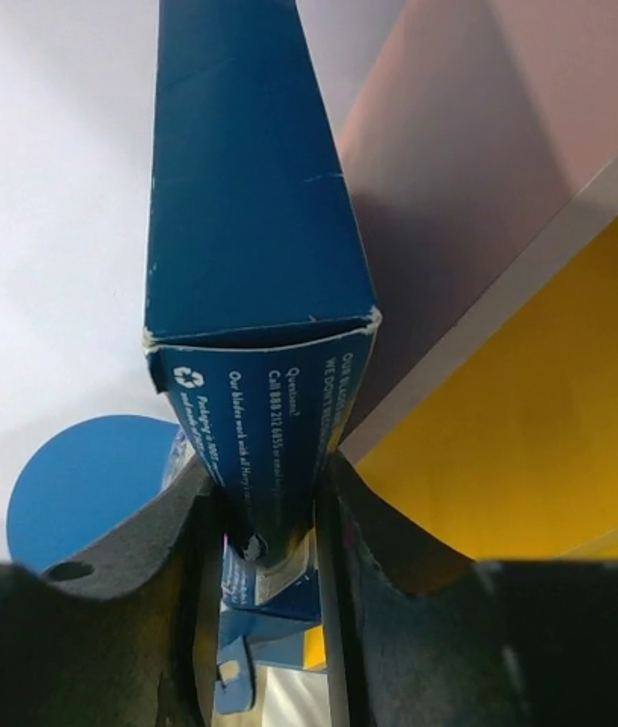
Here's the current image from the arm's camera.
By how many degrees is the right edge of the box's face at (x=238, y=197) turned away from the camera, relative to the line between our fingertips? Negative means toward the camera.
-1

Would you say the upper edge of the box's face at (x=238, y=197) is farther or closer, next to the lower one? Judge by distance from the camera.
farther

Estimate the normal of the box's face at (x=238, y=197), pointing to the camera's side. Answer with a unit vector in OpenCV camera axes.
x=0.01, y=-0.54, z=-0.84

